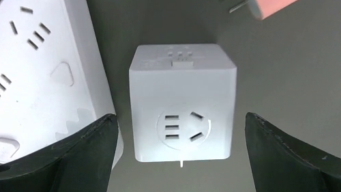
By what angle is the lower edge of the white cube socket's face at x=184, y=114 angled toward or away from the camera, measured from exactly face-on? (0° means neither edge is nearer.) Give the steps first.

Normal (right, down, forward): [0.02, 0.39, -0.92]
Result: Away from the camera by 27 degrees.

